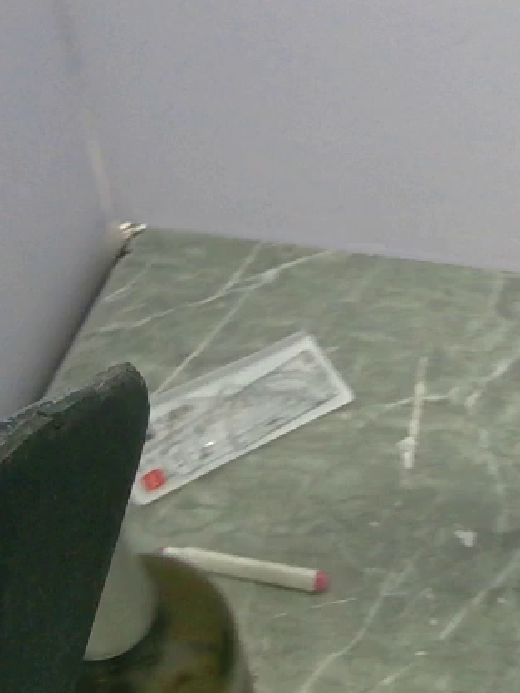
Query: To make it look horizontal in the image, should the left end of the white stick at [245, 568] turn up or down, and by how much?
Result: Turn it 11 degrees down
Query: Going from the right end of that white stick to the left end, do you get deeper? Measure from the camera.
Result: Yes
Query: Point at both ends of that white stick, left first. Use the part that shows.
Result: [160, 551] and [328, 584]
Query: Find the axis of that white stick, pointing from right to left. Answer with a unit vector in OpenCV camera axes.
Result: [-0.95, -0.16, 0.25]
